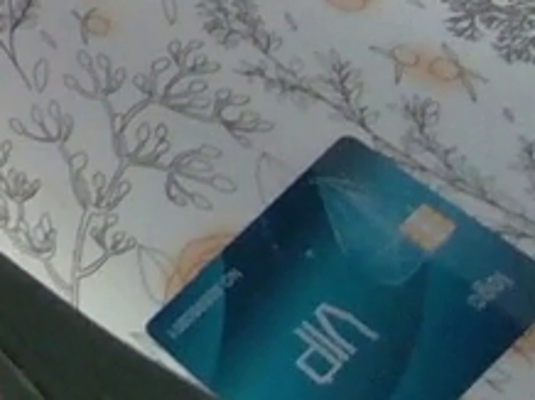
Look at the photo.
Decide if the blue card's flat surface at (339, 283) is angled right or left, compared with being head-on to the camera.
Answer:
right
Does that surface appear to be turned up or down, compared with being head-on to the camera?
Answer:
up
